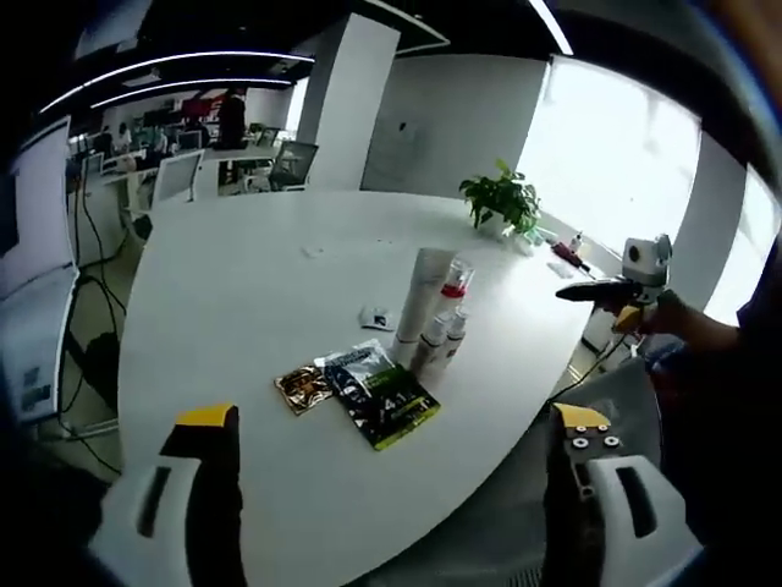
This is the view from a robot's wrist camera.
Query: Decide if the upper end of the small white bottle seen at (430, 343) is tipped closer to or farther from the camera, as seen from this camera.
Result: Closer
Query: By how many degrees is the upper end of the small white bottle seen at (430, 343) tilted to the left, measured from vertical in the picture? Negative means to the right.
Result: -28
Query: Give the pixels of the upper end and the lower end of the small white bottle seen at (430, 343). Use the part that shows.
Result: (446, 312) and (413, 373)
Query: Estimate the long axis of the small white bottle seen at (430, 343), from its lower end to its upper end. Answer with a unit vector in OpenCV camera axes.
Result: [0.30, -0.81, -0.50]
